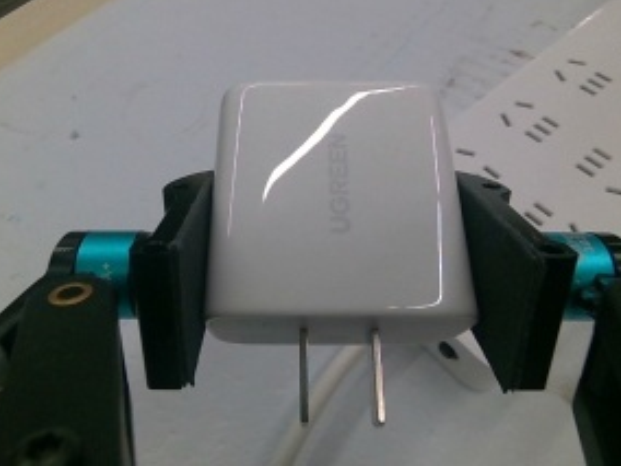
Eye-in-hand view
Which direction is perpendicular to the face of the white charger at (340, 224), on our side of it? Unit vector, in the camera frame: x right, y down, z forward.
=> (0.02, -0.38, -0.92)
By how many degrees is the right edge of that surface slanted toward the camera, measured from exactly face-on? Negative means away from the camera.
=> -5
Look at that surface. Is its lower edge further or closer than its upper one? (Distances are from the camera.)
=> Closer.
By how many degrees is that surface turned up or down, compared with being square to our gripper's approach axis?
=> Up by 44°.
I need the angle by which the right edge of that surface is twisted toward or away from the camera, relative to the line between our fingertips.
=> Toward the camera by 1°.
